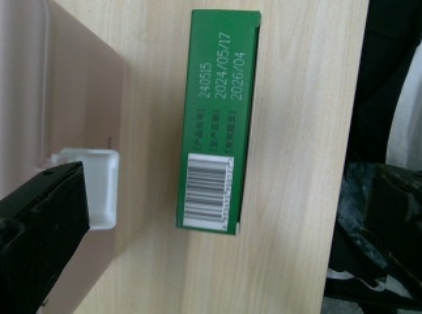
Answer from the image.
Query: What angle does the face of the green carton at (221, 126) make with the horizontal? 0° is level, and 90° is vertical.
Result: 5 degrees
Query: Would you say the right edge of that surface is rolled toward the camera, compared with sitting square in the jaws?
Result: yep
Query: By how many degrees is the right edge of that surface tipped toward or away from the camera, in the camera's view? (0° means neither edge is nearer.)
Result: toward by 4 degrees
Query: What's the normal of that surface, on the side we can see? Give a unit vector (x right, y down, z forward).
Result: x=-0.11, y=0.11, z=-0.99
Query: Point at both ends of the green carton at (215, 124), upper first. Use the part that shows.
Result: (226, 8) and (205, 231)
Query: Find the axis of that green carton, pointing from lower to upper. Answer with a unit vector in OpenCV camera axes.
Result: x=0.09, y=-0.99, z=-0.12
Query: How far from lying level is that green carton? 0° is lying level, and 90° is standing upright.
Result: 1 degree
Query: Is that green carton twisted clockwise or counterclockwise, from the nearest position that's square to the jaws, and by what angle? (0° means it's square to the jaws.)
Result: clockwise by 5 degrees
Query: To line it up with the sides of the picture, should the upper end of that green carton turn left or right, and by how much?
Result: turn it left by 5 degrees
